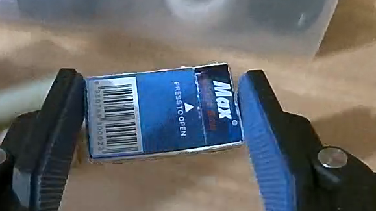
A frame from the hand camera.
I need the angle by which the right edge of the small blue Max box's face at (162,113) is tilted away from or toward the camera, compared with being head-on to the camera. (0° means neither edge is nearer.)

Away from the camera by 2°

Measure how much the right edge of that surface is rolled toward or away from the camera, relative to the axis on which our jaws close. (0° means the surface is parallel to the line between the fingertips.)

Away from the camera by 1°

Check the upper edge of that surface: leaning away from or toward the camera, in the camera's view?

Away from the camera

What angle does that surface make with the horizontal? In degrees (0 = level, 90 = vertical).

12°

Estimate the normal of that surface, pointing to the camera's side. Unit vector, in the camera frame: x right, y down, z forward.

(0.09, -0.33, -0.94)

